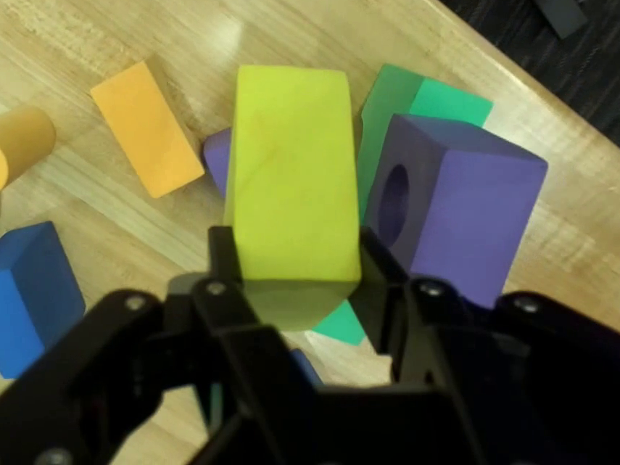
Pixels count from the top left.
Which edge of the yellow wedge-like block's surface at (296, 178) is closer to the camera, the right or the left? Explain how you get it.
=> Normal (right, down, forward): [0.20, -0.34, -0.92]
Result: The left edge.
